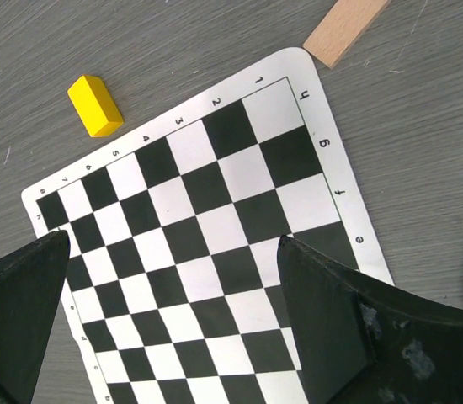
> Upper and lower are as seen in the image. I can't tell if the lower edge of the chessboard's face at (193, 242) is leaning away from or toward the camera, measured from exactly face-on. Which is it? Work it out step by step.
Normal (right, down, forward): x=-0.35, y=0.17, z=-0.92
Result: away from the camera
